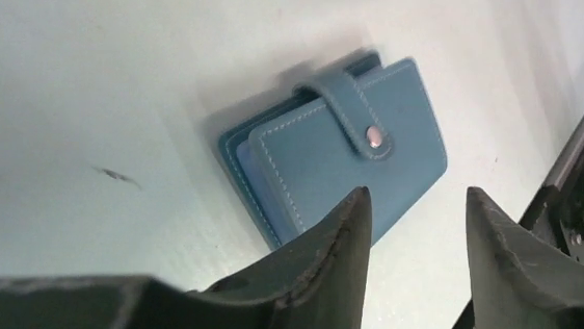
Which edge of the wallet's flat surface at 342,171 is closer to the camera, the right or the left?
left
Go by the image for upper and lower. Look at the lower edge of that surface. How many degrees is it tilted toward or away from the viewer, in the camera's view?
toward by 2°
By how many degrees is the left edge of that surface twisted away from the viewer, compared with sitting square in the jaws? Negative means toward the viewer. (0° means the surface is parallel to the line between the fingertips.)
-51
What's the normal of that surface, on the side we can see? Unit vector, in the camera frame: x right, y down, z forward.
x=0.57, y=-0.04, z=-0.82
